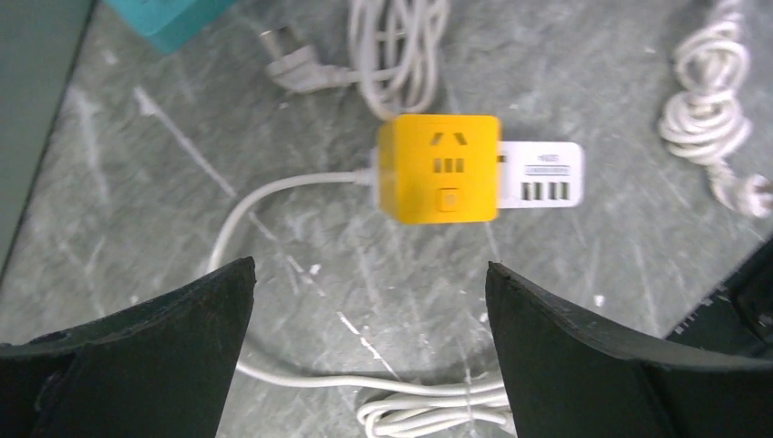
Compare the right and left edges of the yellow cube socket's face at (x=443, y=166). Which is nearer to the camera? The left edge.
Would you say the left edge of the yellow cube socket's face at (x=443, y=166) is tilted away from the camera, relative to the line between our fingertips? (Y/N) N
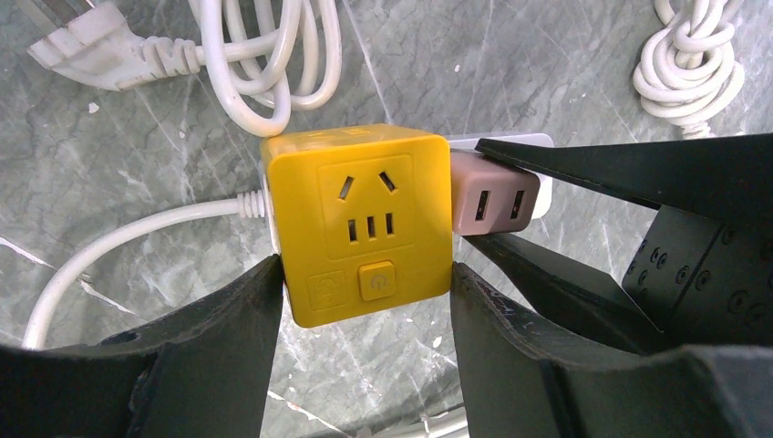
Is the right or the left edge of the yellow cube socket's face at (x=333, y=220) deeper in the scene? The right edge.
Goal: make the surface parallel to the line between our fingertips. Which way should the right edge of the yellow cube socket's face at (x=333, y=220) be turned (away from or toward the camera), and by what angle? Turn it toward the camera by 19°.
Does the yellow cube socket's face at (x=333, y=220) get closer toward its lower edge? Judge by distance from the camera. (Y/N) N
